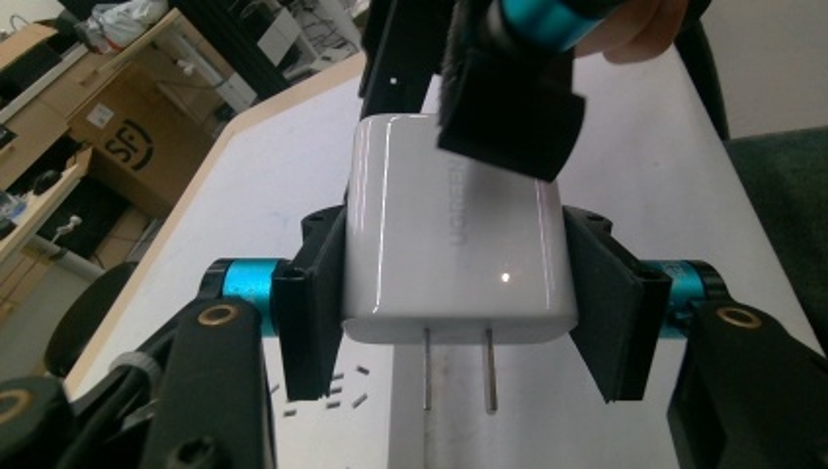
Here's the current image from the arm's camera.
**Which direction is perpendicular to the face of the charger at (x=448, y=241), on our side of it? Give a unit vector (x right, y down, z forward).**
(-0.04, -0.44, -0.90)

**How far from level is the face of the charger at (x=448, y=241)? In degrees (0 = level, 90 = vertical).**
31 deg

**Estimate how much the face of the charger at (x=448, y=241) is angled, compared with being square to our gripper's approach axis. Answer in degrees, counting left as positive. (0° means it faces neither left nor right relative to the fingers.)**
3

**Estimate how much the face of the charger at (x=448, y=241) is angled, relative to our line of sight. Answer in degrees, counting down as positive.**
-25

